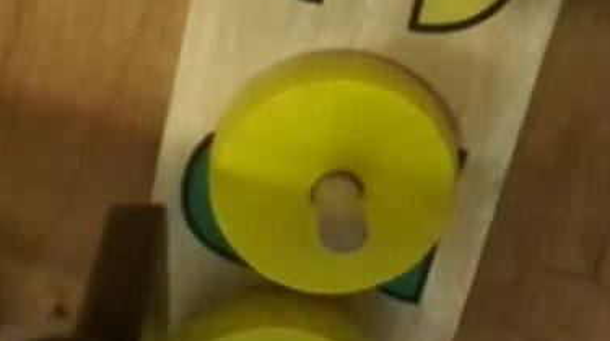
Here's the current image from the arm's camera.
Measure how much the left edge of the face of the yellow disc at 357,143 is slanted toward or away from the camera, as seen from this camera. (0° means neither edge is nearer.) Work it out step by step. Normal (right, down, forward): (0.00, 0.40, -0.92)
Result: toward by 3°
